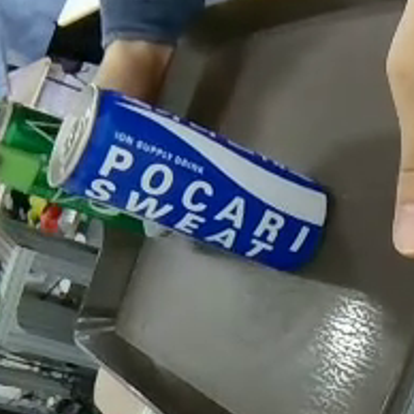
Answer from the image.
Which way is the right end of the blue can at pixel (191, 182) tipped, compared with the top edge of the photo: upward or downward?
down
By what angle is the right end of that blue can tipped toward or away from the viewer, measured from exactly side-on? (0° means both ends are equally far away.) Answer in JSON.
{"direction": "away", "degrees": 27}
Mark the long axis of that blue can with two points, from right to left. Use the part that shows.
(321, 239) and (60, 129)
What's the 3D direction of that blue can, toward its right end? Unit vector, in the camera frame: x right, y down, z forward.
[0.82, 0.35, 0.46]
